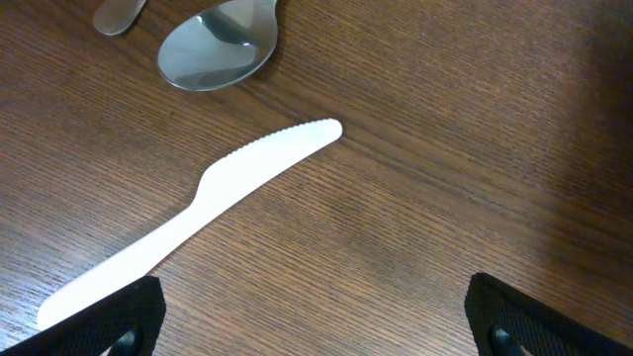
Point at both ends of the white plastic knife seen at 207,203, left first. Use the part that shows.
40,330 and 331,110

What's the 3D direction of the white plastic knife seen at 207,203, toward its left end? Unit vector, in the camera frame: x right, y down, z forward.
(-0.80, 0.60, -0.02)

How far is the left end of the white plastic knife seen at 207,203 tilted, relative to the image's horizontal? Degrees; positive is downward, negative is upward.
37

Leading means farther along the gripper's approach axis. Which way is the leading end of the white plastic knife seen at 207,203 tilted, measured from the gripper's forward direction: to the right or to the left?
Right.

